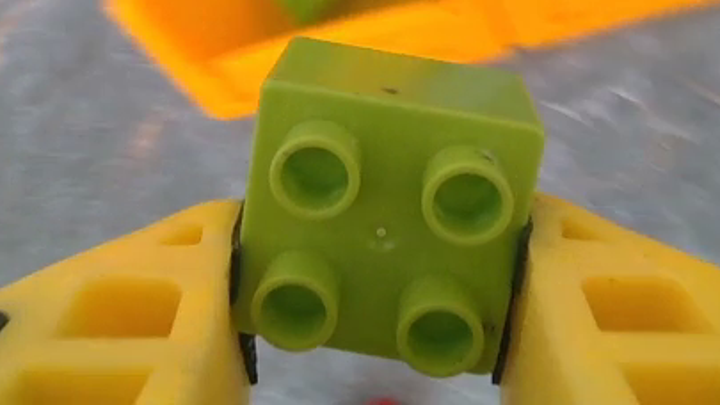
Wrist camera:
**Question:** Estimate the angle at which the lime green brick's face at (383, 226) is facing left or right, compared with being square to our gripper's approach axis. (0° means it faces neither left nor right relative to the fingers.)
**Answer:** Left by 3 deg.

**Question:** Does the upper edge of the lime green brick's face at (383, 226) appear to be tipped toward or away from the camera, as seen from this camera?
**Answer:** Toward.

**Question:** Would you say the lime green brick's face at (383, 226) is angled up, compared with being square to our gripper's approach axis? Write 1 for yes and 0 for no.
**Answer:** 1

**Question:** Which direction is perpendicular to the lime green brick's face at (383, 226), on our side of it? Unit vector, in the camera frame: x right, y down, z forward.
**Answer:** (-0.08, 0.41, -0.91)

